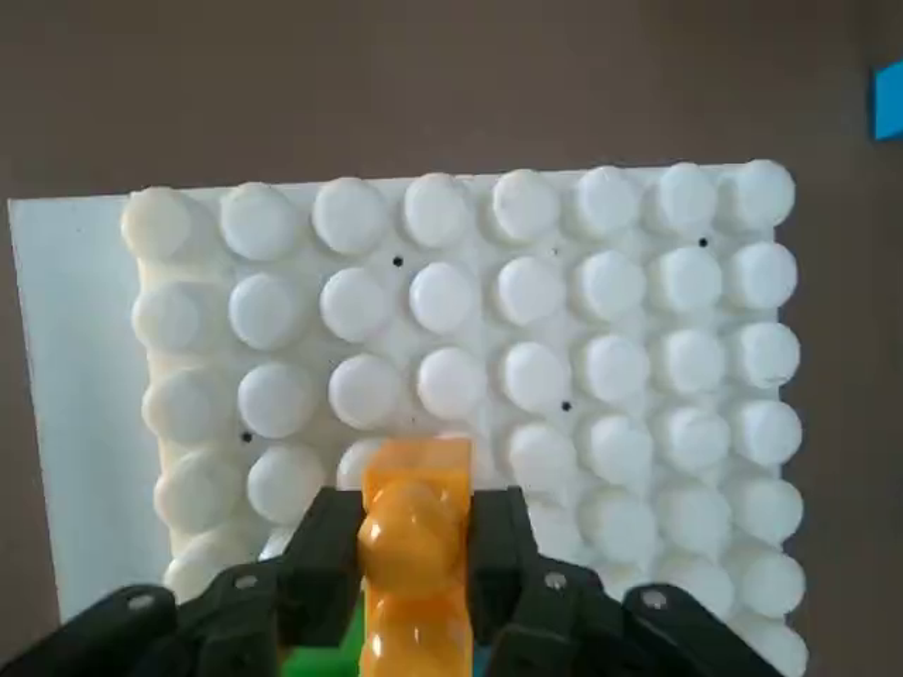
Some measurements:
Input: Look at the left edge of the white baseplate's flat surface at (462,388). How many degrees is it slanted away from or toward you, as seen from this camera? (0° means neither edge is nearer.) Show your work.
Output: Normal (right, down, forward): [0.11, 0.07, -0.99]
Result: Toward by 8°
